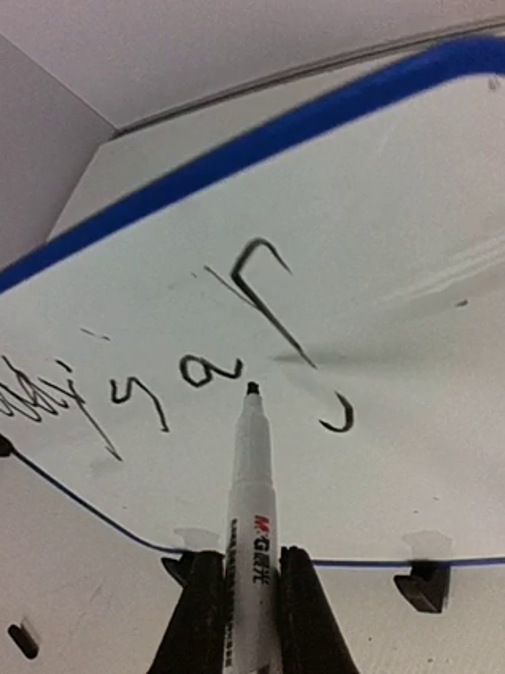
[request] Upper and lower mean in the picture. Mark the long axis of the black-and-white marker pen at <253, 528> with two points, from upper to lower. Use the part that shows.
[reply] <254, 383> and <251, 673>
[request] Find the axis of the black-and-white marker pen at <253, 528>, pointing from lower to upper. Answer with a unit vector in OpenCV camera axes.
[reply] x=0.01, y=-0.42, z=0.91
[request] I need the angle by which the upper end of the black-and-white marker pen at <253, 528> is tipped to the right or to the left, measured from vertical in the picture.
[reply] right by 1°
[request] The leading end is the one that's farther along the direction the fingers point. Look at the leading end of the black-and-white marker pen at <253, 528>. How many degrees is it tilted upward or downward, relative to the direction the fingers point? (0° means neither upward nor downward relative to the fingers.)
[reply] down by 6°
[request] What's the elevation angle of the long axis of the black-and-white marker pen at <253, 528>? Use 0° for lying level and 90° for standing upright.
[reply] 25°
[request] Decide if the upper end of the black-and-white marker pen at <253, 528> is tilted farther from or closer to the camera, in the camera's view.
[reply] farther
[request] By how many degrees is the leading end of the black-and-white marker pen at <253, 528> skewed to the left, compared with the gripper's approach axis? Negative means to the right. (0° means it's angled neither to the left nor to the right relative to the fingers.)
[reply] 0
